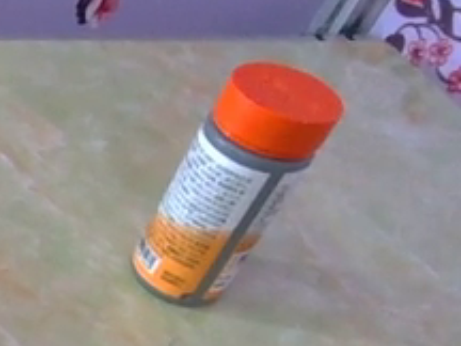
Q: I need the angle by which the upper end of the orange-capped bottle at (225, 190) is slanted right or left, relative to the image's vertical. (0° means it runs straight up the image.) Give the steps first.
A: Ends: upper (296, 68); lower (163, 298)
Result: 30° right
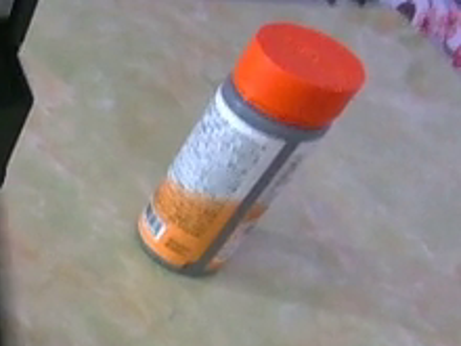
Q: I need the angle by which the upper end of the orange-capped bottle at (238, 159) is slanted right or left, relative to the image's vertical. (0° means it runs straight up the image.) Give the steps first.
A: Ends: upper (325, 34); lower (164, 264)
Result: 35° right
